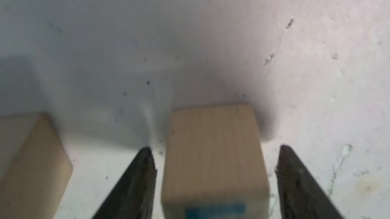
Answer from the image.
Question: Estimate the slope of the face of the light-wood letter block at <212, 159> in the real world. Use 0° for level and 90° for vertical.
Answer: 86°

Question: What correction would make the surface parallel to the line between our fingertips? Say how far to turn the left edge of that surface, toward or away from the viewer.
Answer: Turn it toward the viewer by 2°

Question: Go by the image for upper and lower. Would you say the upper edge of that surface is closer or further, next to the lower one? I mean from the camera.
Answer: Further

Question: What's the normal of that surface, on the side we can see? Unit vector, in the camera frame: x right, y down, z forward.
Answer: (-0.08, -0.65, -0.76)

